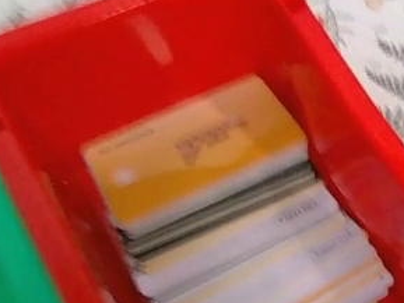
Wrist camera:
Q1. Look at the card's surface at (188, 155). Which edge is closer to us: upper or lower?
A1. Lower

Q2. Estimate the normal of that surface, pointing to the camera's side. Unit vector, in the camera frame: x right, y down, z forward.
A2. x=-0.24, y=-0.61, z=-0.76

